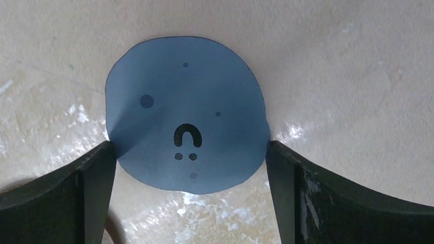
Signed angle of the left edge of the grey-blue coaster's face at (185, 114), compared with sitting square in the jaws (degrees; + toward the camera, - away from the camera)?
0

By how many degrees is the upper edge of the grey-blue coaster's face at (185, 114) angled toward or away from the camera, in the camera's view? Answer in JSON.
{"direction": "toward", "degrees": 17}

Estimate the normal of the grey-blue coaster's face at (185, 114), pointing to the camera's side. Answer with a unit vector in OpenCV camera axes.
[0.08, 0.32, -0.94]

